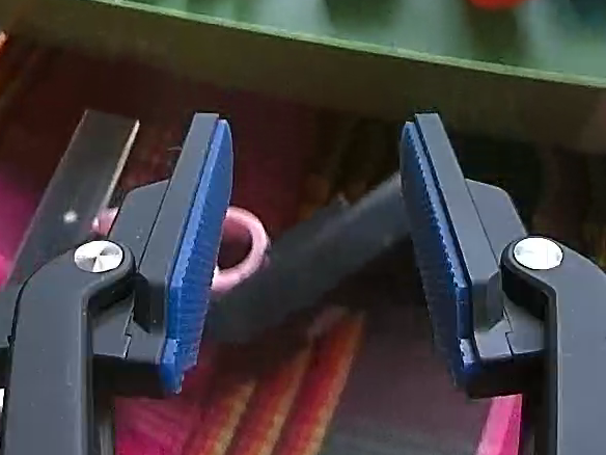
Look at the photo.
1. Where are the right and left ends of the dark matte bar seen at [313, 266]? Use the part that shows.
[417, 191] and [205, 336]
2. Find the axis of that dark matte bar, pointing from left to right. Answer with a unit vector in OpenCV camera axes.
x=0.81, y=-0.57, z=0.12
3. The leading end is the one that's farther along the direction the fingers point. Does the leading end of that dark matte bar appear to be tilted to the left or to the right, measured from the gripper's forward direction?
Right
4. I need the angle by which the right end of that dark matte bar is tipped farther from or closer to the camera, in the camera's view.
6° farther
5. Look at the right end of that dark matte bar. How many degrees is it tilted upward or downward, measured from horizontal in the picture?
34° up
